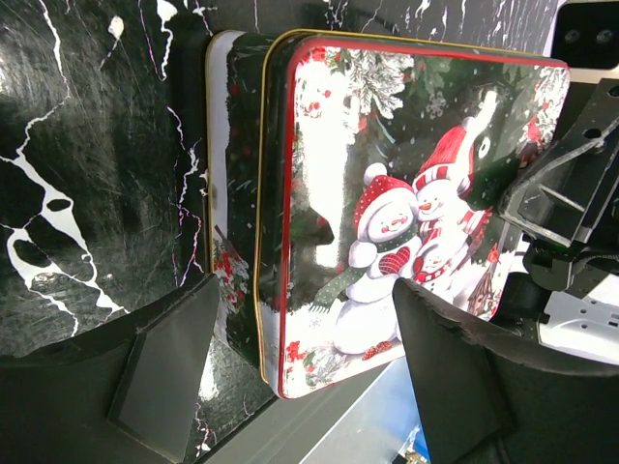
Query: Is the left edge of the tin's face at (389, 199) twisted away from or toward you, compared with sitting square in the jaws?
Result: toward me
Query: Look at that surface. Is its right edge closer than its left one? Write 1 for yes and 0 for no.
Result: 0
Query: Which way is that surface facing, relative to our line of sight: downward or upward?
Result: downward
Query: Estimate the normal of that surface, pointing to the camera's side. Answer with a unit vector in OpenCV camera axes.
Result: [0.49, 0.40, -0.77]
